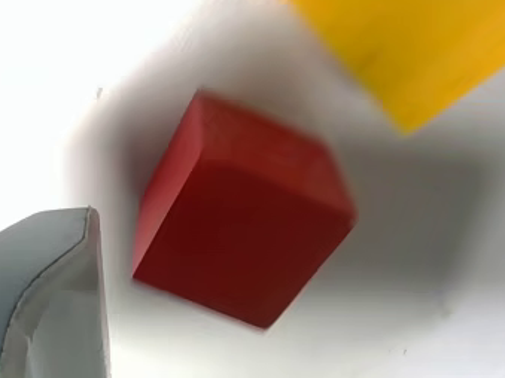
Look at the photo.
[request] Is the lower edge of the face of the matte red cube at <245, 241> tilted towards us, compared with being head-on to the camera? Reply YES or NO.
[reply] NO
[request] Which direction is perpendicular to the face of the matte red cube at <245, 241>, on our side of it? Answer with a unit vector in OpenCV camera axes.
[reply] [0.09, 0.47, -0.88]
